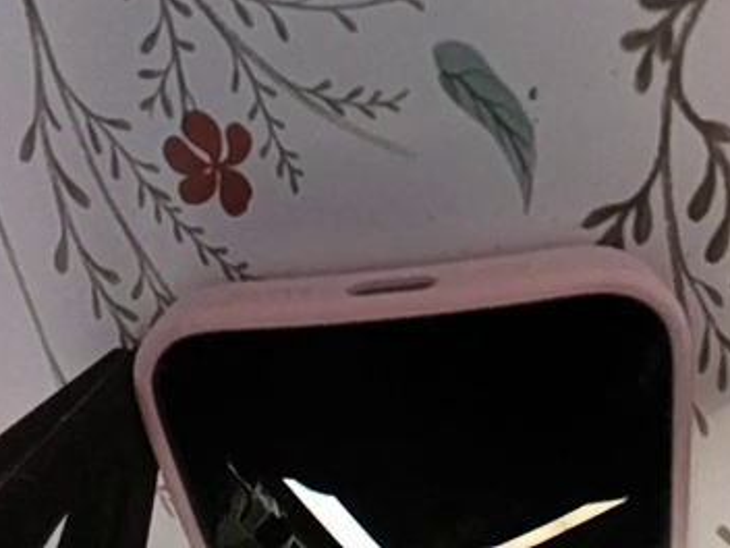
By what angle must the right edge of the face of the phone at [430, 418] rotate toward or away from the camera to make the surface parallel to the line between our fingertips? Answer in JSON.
{"turn": "toward", "degrees": 1}
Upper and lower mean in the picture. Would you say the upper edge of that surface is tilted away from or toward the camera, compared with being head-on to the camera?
toward
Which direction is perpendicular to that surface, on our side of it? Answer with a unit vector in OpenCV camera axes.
(-0.10, 0.39, -0.92)
